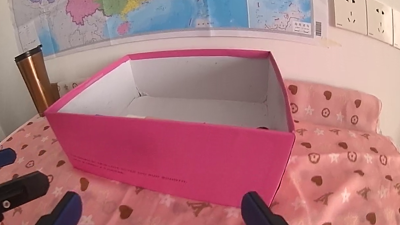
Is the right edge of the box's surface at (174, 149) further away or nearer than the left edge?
nearer
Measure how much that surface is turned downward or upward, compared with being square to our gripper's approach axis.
down by 27 deg
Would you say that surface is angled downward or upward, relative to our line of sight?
down
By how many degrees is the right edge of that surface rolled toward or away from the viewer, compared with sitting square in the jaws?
toward by 23 deg
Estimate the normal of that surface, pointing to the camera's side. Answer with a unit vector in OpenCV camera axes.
[-0.24, 0.51, -0.83]
